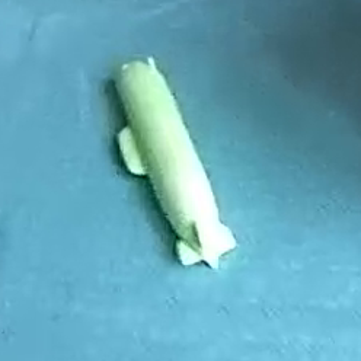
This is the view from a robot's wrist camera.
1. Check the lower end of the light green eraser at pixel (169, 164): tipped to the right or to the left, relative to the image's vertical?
to the right
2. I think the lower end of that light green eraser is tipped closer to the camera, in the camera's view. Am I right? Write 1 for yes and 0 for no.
1
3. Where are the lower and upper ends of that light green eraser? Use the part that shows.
(213, 265) and (125, 63)
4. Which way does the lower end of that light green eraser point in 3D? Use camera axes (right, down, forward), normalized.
(0.32, 0.73, -0.60)
